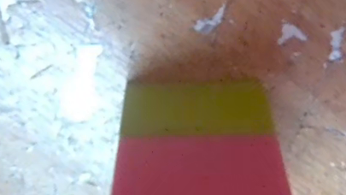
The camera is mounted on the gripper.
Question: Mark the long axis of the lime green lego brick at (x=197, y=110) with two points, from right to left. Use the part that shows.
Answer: (x=273, y=106) and (x=121, y=113)

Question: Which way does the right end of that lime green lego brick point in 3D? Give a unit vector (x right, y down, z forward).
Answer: x=1.00, y=-0.04, z=-0.01

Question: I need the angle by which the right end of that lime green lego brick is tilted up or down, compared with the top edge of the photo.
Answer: up by 3°

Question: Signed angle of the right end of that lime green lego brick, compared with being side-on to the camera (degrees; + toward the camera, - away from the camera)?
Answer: -2

